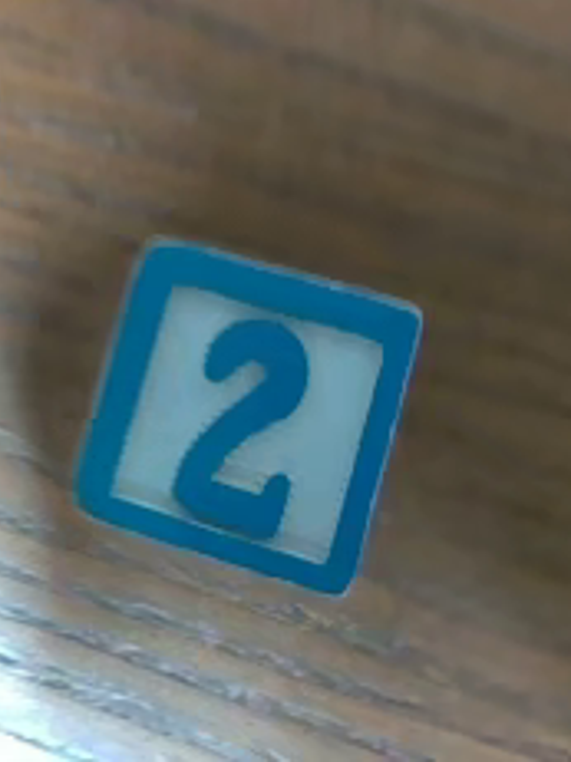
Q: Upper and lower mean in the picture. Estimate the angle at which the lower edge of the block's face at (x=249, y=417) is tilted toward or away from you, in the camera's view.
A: 3° away from me
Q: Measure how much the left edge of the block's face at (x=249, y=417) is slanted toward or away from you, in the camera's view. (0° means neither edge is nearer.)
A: 2° away from me
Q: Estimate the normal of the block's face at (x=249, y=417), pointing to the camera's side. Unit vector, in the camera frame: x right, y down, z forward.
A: x=0.00, y=0.02, z=-1.00
